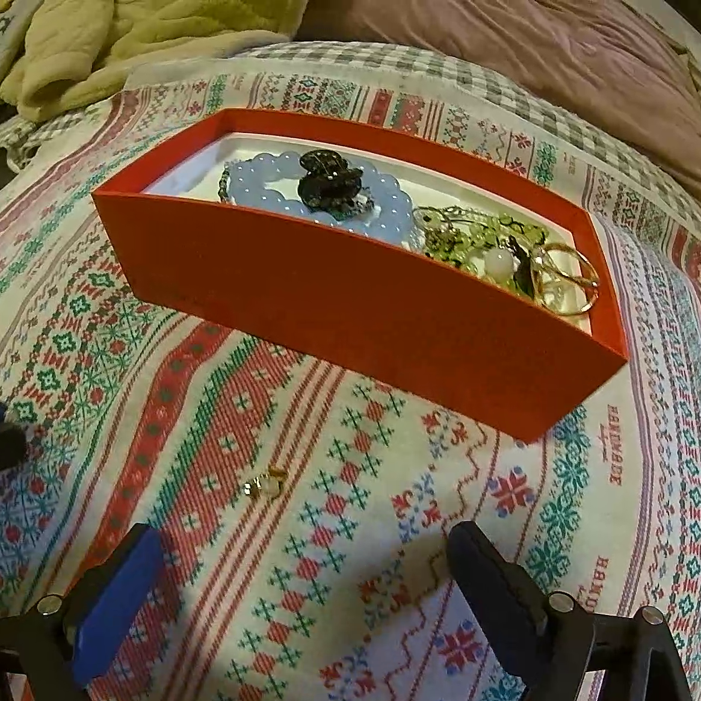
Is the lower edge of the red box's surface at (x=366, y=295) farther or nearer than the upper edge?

farther

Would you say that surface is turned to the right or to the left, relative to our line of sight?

left

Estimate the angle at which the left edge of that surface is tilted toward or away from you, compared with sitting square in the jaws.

23 degrees away

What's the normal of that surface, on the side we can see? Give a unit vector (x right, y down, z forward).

[-0.33, 0.72, -0.61]

